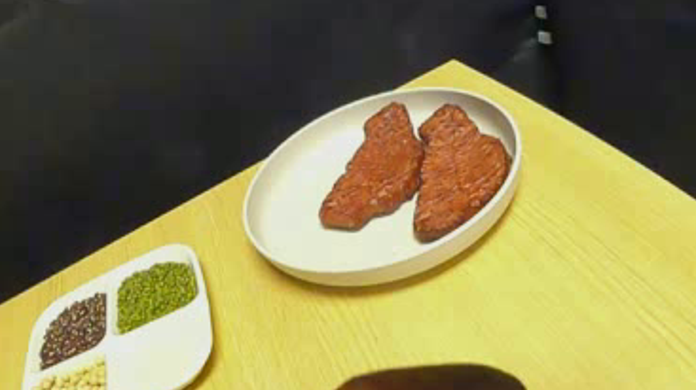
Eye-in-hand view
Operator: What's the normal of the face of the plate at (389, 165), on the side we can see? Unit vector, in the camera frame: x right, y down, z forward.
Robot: x=-0.45, y=-0.65, z=-0.61
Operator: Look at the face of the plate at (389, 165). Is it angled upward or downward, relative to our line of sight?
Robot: Up.
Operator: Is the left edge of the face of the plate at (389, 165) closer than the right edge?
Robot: No.
